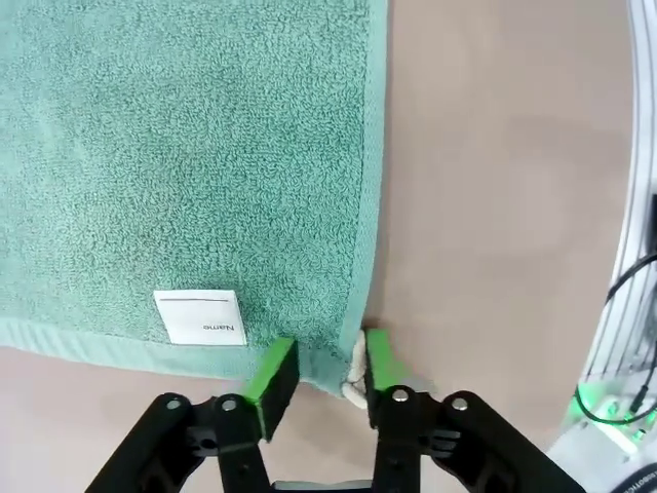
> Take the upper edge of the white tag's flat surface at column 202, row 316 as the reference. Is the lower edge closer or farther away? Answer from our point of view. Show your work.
Normal (right, down, forward): [0.06, 0.25, -0.97]
Result: Farther away
